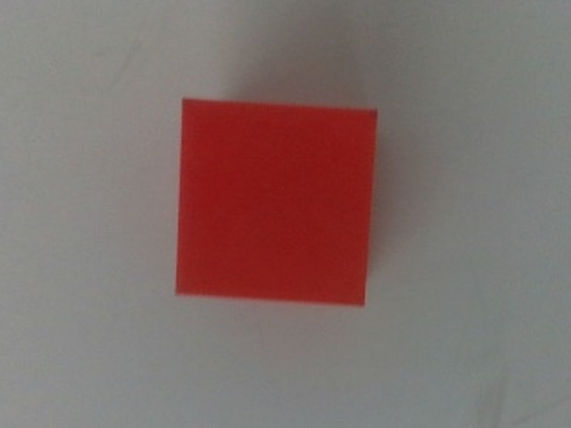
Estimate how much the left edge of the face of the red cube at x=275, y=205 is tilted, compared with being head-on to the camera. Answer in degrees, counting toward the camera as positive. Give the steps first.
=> Normal (right, down, forward): (-0.09, 0.03, -1.00)
Result: -6
